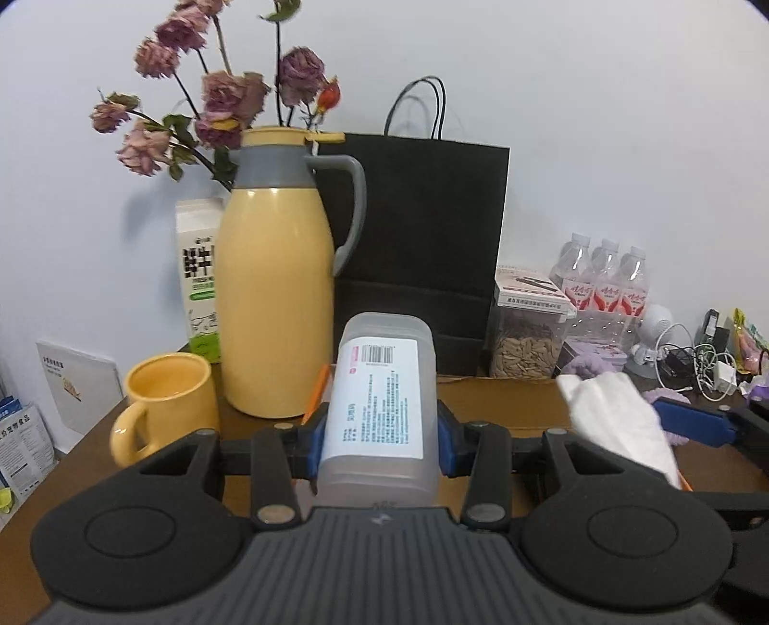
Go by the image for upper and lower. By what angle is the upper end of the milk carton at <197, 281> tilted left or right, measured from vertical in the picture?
Left by 4 deg

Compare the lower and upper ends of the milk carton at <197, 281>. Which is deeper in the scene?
Lower

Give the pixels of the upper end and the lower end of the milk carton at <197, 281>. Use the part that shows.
<195, 198> and <206, 364>

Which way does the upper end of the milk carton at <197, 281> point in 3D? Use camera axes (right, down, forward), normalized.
(0.06, -0.95, -0.30)

